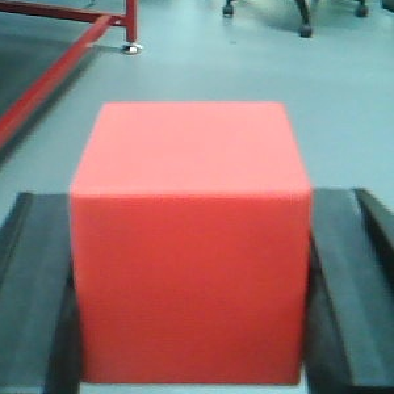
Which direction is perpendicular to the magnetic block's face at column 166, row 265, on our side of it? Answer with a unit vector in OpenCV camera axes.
[0.04, 0.56, -0.83]
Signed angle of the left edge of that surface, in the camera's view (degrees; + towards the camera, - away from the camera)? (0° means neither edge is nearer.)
0
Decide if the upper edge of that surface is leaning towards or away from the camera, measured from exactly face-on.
towards
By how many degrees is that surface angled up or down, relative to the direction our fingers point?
1° down
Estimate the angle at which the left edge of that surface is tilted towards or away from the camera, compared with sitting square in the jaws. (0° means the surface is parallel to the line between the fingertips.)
1° towards
